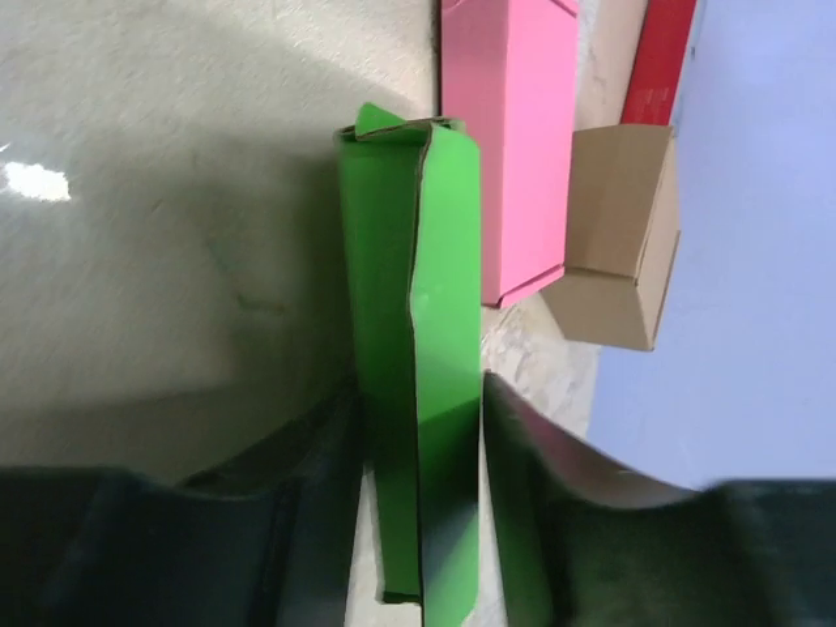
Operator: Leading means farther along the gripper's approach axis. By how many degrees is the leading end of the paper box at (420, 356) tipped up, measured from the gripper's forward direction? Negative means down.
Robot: 50
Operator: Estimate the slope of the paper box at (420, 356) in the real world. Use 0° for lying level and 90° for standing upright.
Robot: 5 degrees
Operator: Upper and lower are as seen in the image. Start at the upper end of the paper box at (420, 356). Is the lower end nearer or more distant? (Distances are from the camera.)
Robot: more distant
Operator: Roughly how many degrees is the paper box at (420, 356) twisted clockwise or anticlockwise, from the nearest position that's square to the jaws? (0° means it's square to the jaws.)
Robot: 4 degrees anticlockwise
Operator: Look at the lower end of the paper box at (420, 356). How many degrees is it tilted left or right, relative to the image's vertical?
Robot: 3 degrees right
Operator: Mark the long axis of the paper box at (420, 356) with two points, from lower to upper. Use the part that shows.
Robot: (435, 626) and (407, 102)
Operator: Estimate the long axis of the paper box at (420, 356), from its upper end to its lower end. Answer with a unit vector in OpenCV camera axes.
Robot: x=0.05, y=0.98, z=0.16
